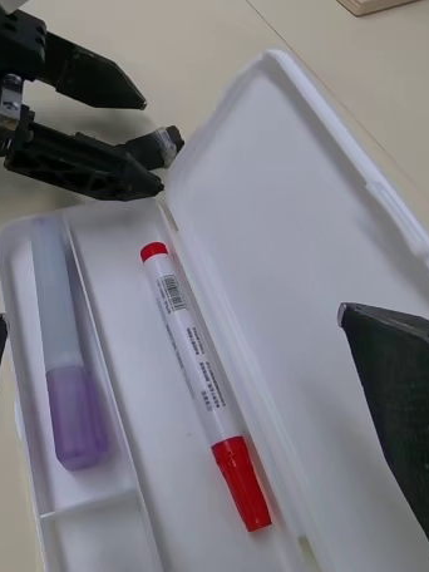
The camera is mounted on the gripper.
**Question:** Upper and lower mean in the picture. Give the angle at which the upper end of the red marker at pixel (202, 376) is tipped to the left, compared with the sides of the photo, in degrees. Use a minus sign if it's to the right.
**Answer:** 22

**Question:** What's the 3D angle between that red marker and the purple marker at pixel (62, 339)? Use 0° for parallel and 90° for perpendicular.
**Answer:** 7 degrees

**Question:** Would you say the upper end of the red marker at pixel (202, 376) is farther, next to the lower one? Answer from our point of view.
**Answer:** yes

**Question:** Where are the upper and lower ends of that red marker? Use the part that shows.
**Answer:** (149, 244) and (262, 528)

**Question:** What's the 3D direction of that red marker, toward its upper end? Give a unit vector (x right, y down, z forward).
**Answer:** x=-0.37, y=-0.80, z=0.48

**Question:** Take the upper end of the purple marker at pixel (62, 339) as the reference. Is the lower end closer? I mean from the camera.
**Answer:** yes

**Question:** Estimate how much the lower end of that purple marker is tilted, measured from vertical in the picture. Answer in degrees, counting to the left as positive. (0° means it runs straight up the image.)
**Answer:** -10

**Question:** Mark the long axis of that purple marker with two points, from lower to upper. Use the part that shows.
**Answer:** (84, 468) and (41, 217)

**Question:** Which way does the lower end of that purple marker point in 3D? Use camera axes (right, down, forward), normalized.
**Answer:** x=0.33, y=0.75, z=-0.58

